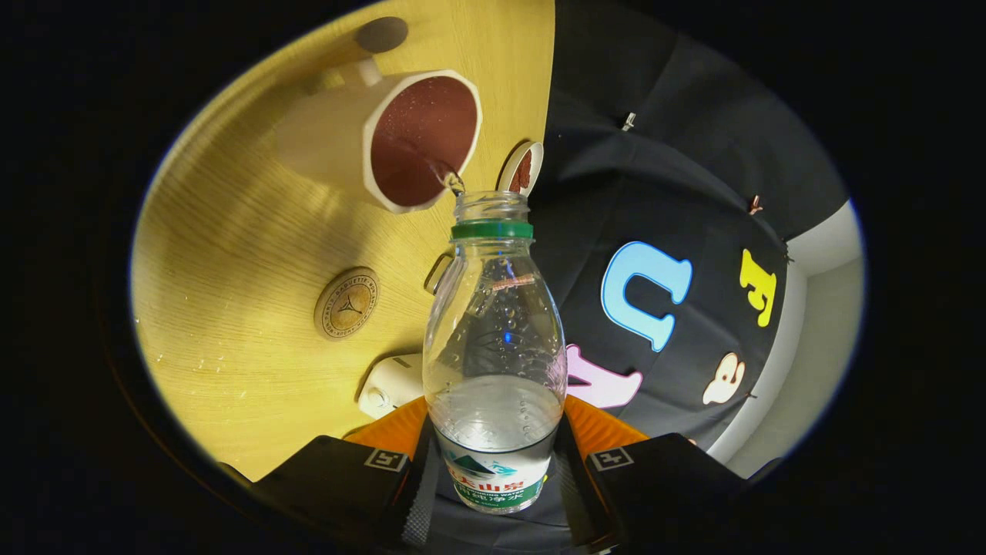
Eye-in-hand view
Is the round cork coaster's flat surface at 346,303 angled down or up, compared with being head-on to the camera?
down

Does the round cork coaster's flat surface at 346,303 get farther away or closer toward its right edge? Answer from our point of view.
farther away

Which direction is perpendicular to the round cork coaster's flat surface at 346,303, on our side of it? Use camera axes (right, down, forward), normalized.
(0.92, 0.33, -0.21)

